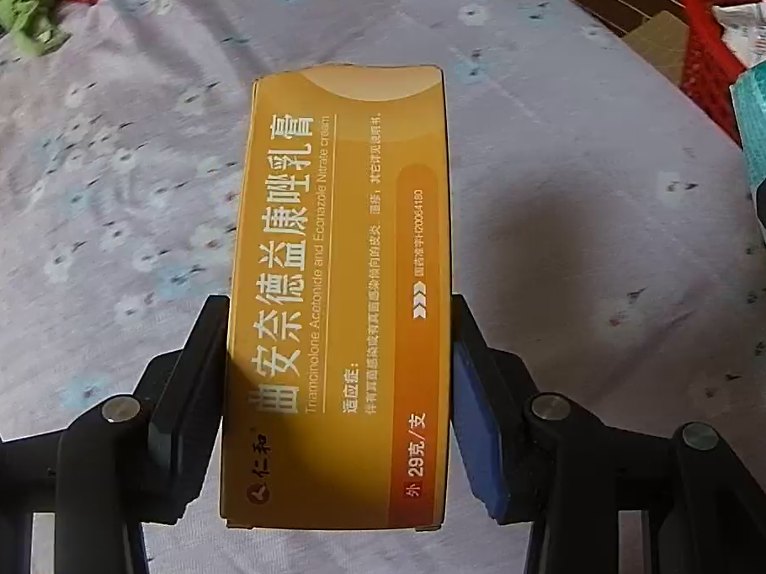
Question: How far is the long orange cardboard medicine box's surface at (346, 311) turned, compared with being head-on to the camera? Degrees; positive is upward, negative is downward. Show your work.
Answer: Normal (right, down, forward): [0.05, -0.17, -0.98]
Result: 7

